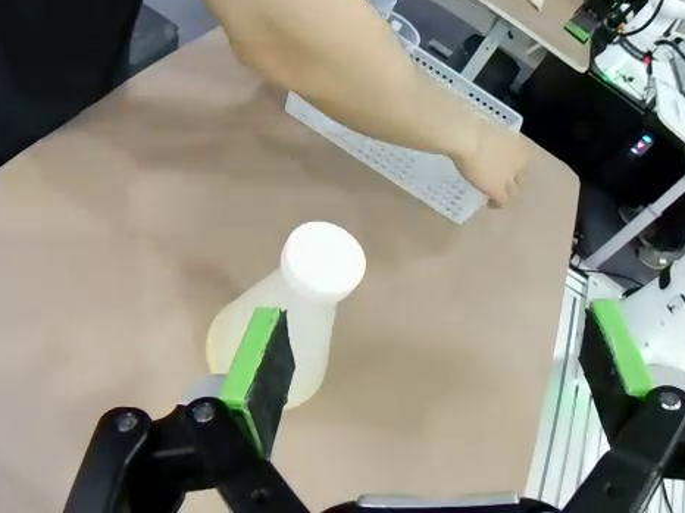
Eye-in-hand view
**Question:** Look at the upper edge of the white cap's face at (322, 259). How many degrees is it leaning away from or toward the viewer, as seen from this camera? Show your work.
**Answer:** Normal (right, down, forward): (0.35, -0.53, -0.78)
Result: away by 33°

